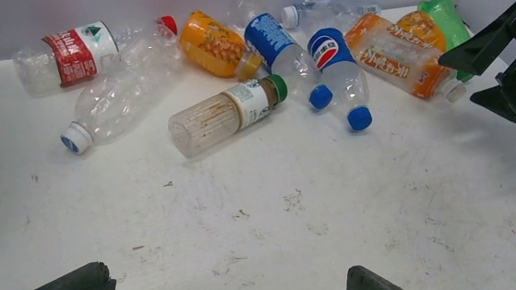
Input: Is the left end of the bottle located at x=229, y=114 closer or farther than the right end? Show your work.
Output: Ends: left x=173, y=142; right x=286, y=84
Axis, right to left (right, down, forward): (-0.75, 0.42, -0.51)
Result: closer
